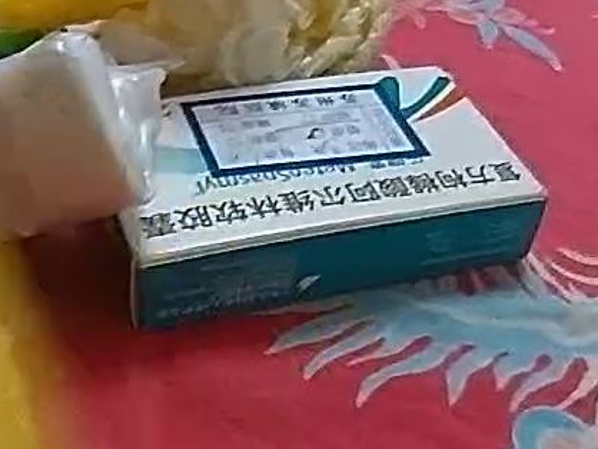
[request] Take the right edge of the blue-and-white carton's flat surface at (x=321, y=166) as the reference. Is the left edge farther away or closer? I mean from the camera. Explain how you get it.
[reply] Normal (right, down, forward): x=0.11, y=-0.74, z=-0.66
Result: closer
